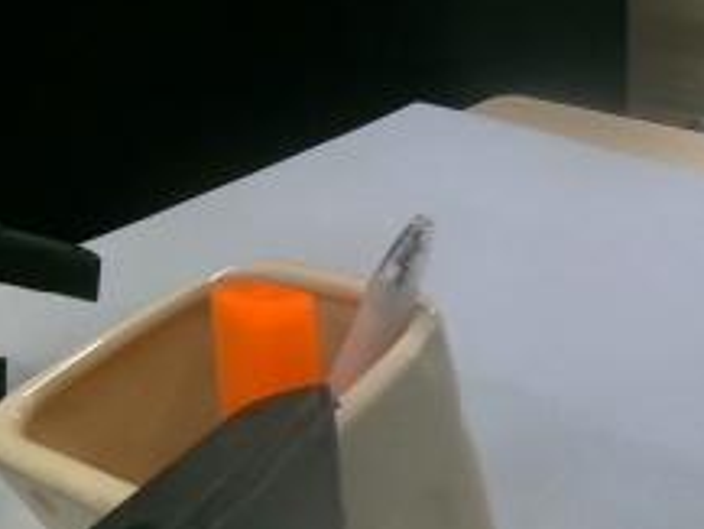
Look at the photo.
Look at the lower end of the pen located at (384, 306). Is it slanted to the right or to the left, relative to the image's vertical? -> To the left
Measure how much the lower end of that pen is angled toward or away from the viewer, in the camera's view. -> Away from the viewer by 24°
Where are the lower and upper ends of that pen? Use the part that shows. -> (339, 396) and (430, 217)
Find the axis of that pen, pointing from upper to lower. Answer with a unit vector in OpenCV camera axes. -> x=-0.40, y=0.84, z=0.38
